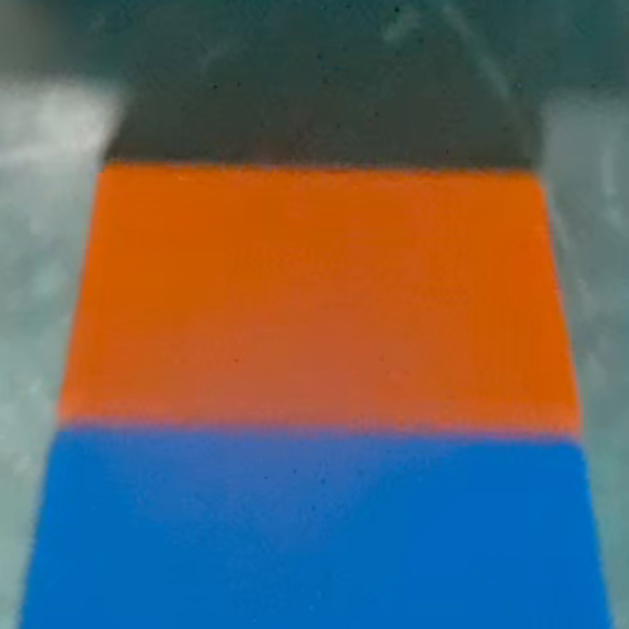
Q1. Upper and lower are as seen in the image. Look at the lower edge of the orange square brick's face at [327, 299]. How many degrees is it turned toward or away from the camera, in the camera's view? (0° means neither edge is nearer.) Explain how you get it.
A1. Normal (right, down, forward): x=0.05, y=-0.64, z=-0.77
Result: 40° toward the camera

